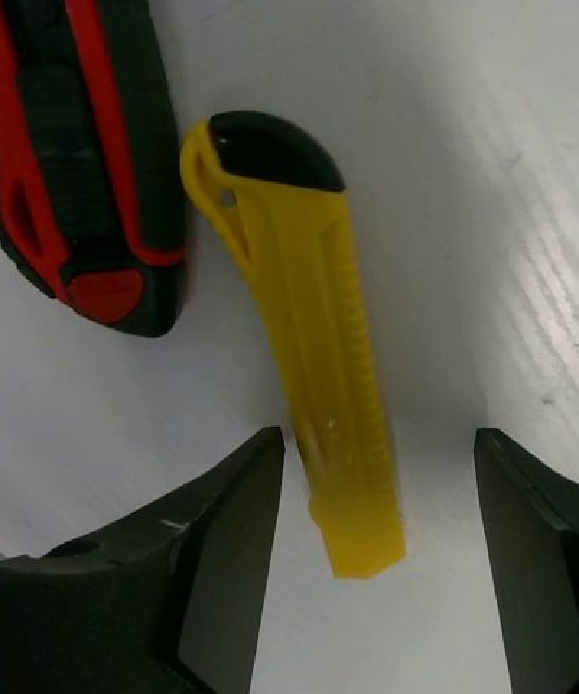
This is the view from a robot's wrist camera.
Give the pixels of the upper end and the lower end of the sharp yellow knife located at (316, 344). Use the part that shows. (256, 105) and (375, 575)
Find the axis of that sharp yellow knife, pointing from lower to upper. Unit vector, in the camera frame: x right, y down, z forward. [-0.24, -0.90, -0.37]
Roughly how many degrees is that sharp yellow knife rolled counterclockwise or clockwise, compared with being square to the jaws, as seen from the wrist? 11 degrees counterclockwise.
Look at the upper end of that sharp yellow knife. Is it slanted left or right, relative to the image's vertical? Left.
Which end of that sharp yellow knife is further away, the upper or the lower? The lower end.
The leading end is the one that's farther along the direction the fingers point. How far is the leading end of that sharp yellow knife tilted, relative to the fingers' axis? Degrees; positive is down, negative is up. -66
